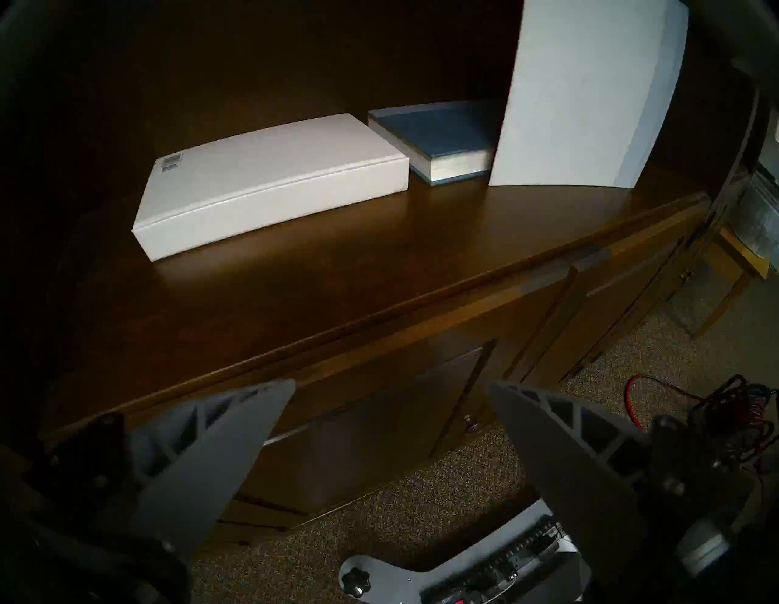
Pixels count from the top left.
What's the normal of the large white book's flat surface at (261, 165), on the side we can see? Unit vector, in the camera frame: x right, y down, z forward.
x=0.01, y=-0.64, z=-0.76
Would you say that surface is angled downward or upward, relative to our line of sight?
Up.
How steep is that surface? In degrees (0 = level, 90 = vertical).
1 degree.
